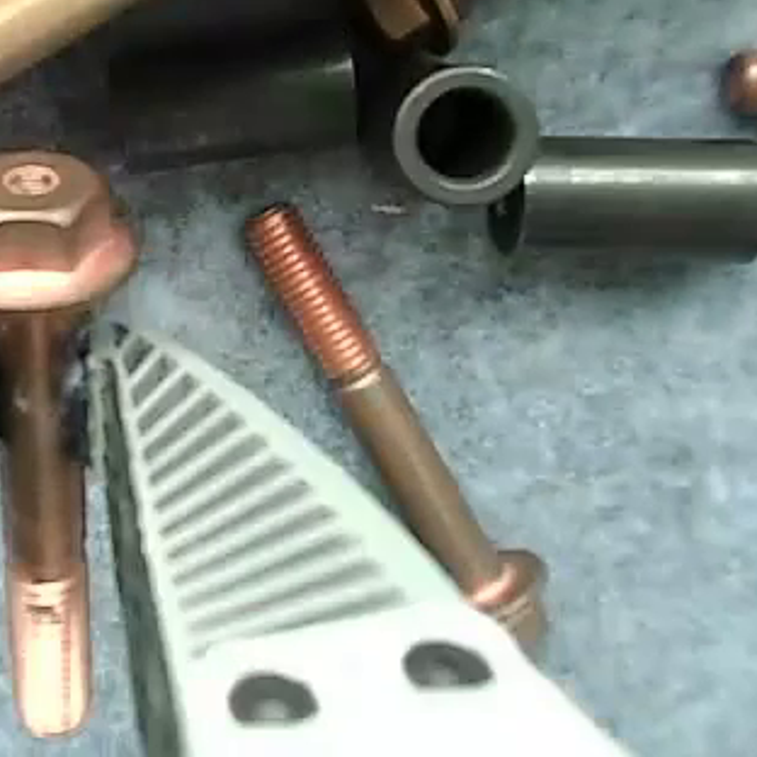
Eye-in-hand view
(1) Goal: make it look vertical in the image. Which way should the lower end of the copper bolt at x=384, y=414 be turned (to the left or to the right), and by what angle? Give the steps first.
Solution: Ends: lower x=526, y=647; upper x=260, y=211
Result: Turn it 31 degrees to the left.
